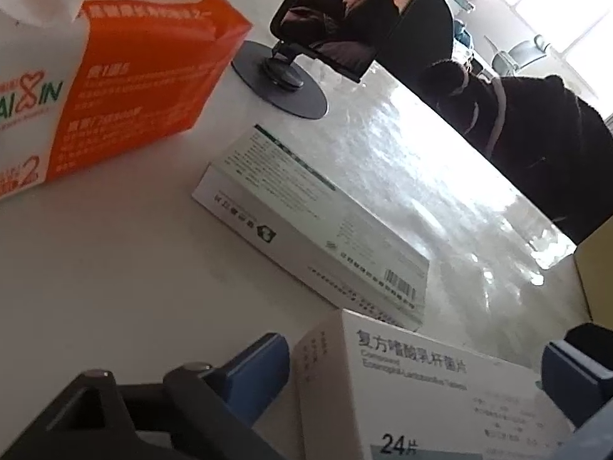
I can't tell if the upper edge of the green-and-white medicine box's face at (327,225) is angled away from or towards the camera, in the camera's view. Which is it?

Away

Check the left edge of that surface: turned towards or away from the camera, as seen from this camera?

Towards

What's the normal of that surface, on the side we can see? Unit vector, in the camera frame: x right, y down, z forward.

[0.54, -0.60, -0.59]

